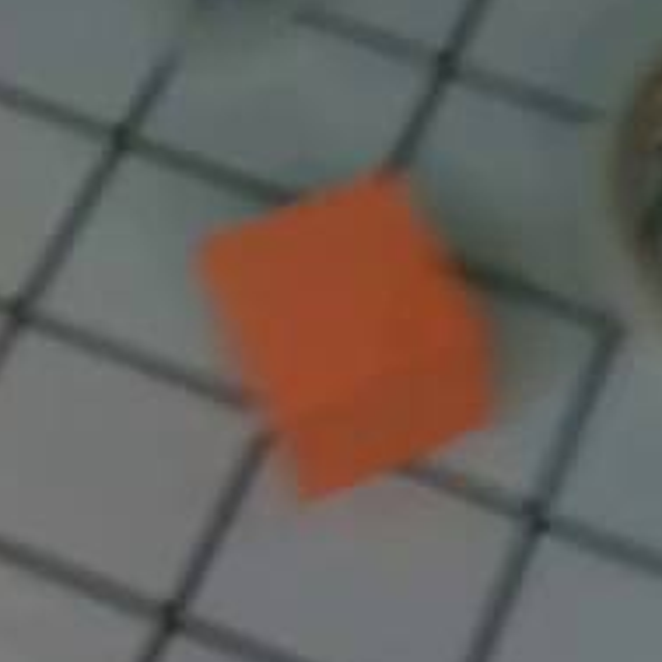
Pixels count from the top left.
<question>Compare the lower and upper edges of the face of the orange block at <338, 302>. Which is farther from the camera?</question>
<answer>Upper</answer>
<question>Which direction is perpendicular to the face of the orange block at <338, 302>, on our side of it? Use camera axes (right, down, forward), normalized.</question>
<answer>x=-0.13, y=-0.44, z=-0.89</answer>
